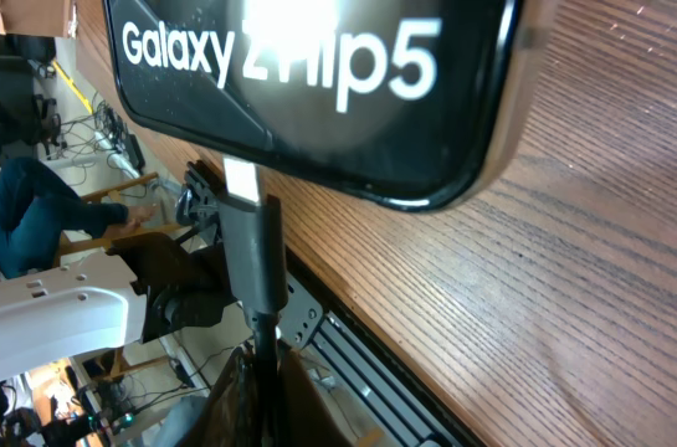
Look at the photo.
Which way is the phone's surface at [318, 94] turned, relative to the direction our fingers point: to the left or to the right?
left

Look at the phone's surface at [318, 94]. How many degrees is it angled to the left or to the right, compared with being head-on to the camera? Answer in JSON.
{"direction": "left", "degrees": 37}

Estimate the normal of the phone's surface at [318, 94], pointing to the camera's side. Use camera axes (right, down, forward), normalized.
[-0.56, 0.29, -0.78]

